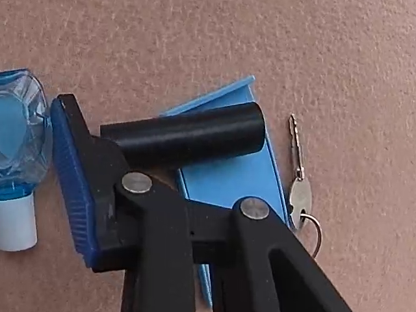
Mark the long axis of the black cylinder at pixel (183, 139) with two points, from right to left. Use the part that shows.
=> (264, 127) and (100, 147)
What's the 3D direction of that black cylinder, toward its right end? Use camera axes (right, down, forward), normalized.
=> [0.95, -0.09, 0.30]
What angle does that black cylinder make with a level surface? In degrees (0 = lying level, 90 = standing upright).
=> 7 degrees
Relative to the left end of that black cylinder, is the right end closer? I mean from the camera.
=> nope
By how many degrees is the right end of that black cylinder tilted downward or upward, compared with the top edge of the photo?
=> 7 degrees up
